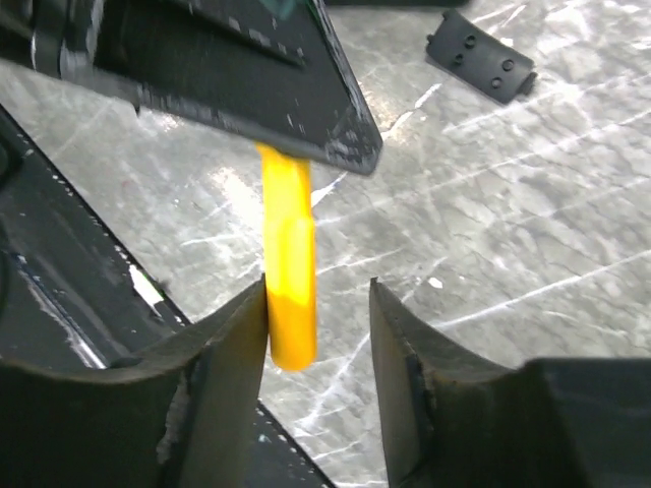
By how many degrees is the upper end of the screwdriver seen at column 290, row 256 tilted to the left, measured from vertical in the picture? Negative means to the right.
4
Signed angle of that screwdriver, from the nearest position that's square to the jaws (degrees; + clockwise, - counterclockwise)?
-3
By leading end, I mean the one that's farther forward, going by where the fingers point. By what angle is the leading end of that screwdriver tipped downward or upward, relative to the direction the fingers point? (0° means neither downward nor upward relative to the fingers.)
52° up.
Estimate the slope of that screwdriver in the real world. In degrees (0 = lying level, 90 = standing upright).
9°.
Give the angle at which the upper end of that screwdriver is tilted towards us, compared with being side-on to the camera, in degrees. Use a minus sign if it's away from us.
15
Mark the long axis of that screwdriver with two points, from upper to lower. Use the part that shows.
column 283, row 143 and column 297, row 370
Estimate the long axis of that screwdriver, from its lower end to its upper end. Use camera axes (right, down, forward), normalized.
[-0.04, -0.98, -0.21]
